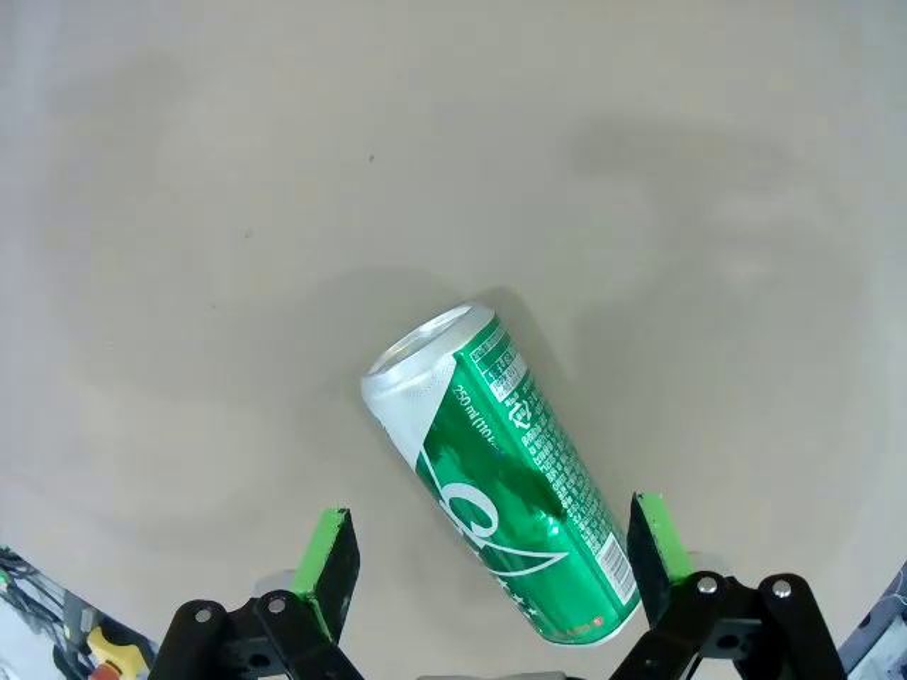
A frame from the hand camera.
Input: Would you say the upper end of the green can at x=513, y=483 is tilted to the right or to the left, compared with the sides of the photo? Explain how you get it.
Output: Ends: upper x=414, y=329; lower x=612, y=637
Result: left
